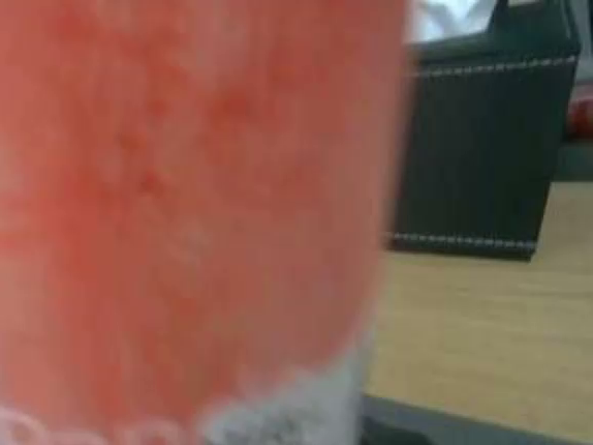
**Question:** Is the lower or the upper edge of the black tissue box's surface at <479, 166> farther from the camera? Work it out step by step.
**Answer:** Normal (right, down, forward): (-0.21, 0.39, -0.90)
Result: the lower edge

